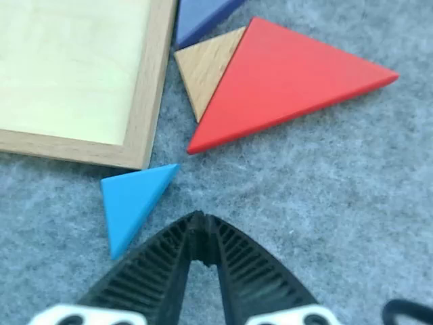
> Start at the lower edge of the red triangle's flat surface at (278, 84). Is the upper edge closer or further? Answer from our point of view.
further
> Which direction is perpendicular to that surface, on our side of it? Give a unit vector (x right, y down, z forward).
(-0.09, -0.16, -0.98)
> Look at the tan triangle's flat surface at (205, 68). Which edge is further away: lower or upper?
upper
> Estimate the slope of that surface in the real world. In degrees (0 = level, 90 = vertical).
2 degrees
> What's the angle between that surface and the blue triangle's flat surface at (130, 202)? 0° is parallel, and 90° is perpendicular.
1 degree
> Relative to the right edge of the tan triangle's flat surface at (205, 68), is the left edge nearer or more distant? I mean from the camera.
more distant
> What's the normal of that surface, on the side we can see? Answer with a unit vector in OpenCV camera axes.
(-0.11, -0.14, -0.98)
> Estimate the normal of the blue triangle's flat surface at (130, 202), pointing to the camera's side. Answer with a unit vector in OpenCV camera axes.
(-0.10, -0.14, -0.99)
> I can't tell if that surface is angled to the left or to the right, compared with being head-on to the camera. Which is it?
left
